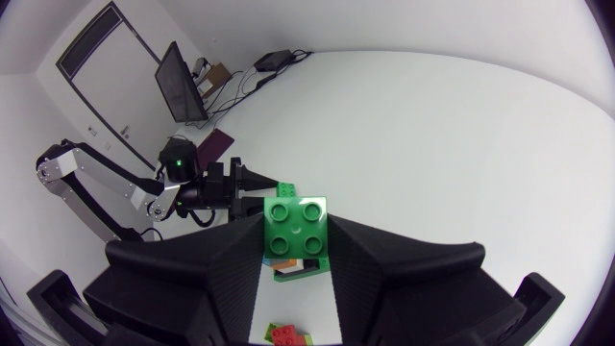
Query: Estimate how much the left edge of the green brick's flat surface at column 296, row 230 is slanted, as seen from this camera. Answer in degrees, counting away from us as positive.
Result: 0
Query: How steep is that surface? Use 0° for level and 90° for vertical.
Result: 40 degrees
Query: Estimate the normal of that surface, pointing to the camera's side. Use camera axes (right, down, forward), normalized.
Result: [0.06, -0.23, -0.97]
